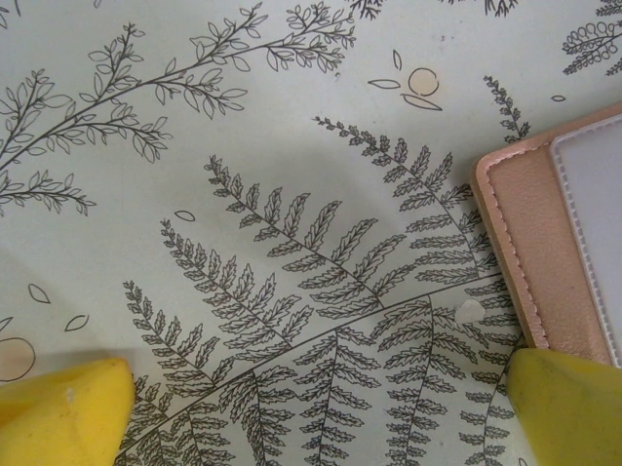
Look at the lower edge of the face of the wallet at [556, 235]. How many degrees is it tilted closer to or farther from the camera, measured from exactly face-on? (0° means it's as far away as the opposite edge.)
1° closer
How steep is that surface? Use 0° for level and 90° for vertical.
2°
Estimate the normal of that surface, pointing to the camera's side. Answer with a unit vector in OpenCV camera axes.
[0.00, -0.02, -1.00]
